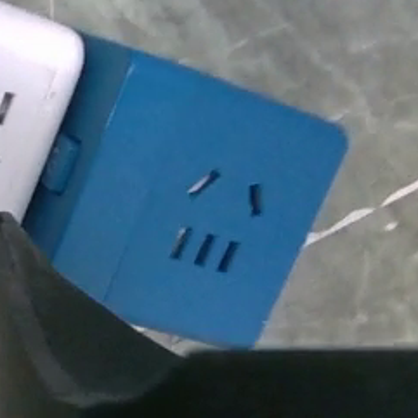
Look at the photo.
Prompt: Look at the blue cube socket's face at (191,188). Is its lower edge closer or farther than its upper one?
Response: farther

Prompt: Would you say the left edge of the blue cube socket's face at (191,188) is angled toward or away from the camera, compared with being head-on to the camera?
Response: toward

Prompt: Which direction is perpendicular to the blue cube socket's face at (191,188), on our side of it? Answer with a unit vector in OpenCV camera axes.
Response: x=0.46, y=0.32, z=-0.83

